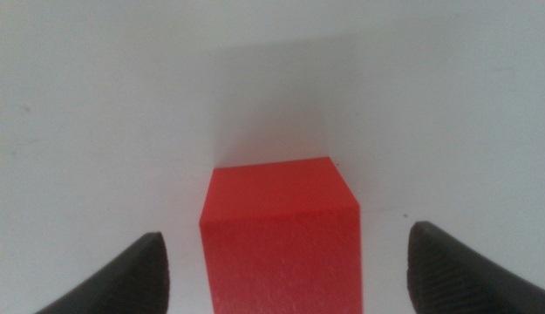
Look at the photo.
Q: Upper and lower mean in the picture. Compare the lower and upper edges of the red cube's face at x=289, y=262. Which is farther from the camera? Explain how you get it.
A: Normal (right, down, forward): x=0.08, y=0.22, z=-0.97
Result: lower
